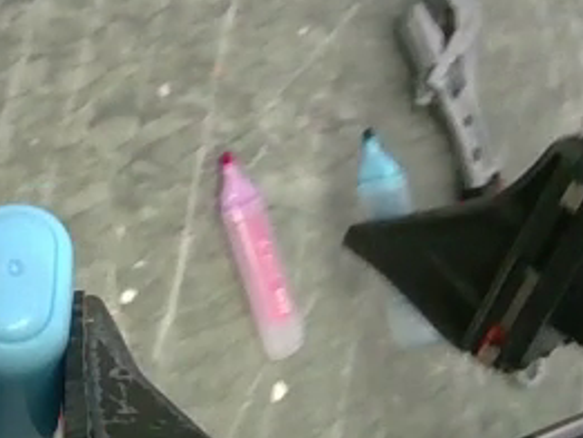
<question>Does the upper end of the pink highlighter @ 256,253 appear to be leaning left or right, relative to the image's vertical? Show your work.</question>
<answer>Ends: upper 224,153; lower 288,357
Result: left</answer>
